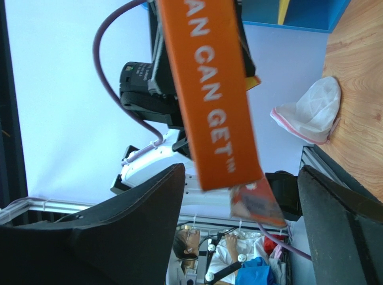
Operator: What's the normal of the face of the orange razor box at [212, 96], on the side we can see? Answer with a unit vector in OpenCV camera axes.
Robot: [-0.16, 0.22, -0.96]
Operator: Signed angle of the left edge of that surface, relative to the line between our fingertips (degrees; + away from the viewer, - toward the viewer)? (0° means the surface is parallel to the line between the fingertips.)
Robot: -2
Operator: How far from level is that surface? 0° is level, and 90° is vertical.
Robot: 88 degrees
